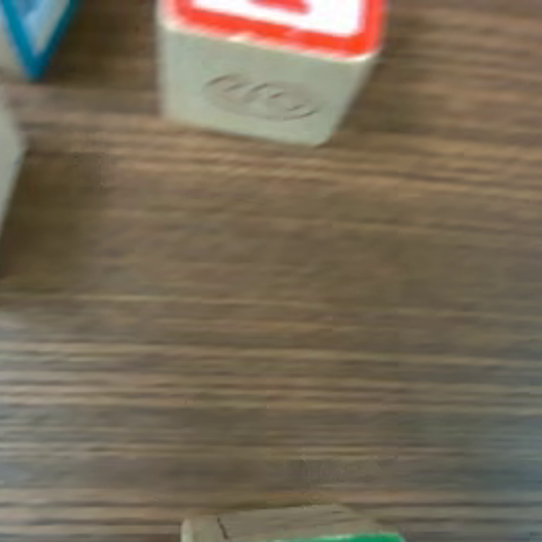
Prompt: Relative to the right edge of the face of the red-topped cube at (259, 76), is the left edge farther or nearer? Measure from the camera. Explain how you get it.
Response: Normal (right, down, forward): (-0.15, 0.96, -0.25)
Result: farther

